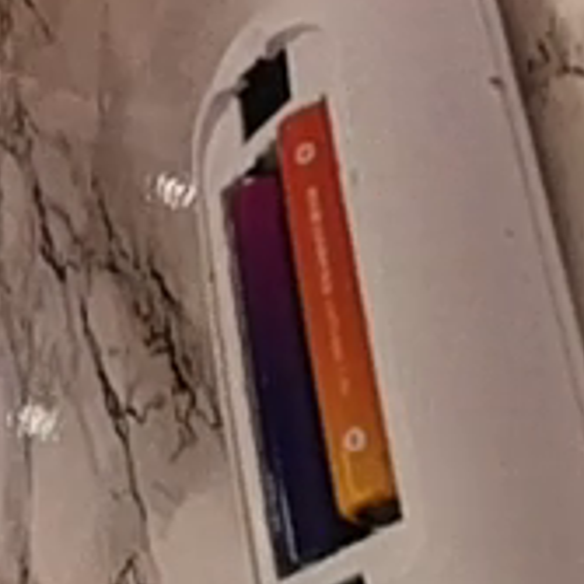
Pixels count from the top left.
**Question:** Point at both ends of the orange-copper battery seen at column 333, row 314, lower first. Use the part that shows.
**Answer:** column 371, row 521 and column 299, row 105

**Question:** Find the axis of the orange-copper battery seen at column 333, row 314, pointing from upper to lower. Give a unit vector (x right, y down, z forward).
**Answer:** [0.15, 0.90, -0.40]

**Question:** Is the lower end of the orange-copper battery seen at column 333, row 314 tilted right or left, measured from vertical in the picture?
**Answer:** right

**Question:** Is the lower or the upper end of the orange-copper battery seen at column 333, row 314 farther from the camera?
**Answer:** upper

